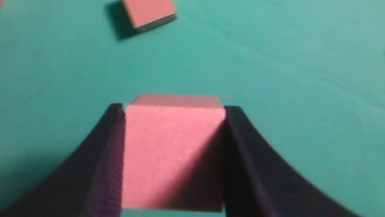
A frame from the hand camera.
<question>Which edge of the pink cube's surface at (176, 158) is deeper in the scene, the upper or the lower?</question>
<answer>lower</answer>
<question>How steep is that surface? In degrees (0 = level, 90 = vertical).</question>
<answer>6°</answer>
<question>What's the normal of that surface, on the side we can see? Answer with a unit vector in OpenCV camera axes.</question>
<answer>[0.03, 0.19, -0.98]</answer>
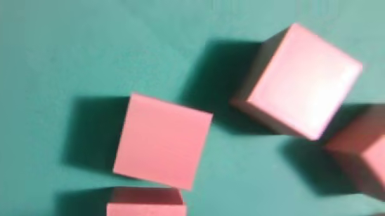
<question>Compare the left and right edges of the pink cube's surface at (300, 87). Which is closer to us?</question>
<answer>left</answer>
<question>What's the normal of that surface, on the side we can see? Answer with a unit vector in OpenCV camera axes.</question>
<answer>[0.11, 0.05, -0.99]</answer>
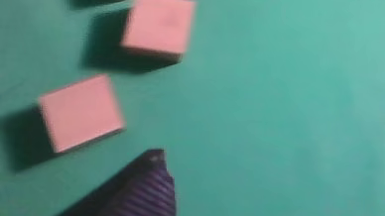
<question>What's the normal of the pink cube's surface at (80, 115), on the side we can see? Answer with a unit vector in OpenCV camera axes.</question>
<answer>[0.06, 0.00, -1.00]</answer>
